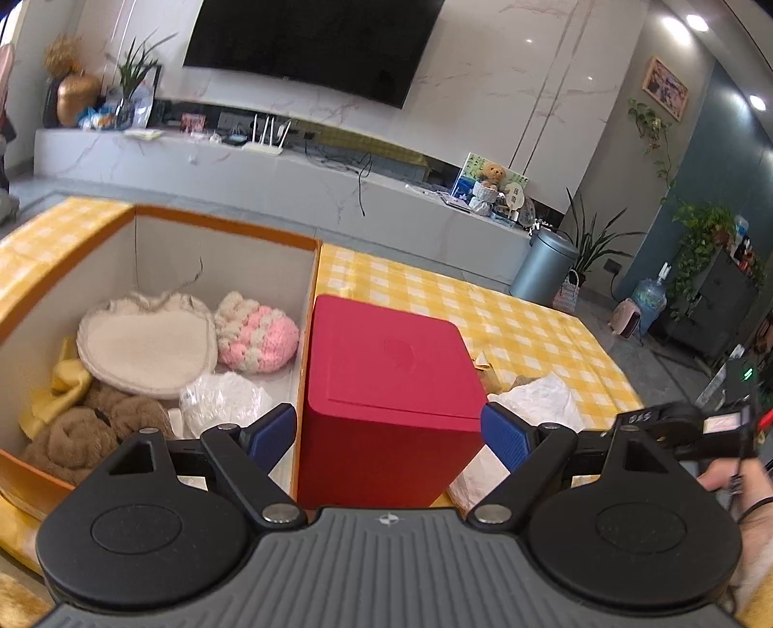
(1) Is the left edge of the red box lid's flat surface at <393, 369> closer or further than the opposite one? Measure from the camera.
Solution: Closer
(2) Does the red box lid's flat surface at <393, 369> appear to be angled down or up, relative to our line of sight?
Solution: Up
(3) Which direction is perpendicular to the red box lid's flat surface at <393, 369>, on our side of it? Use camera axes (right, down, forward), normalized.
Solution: (0.31, -0.81, -0.50)
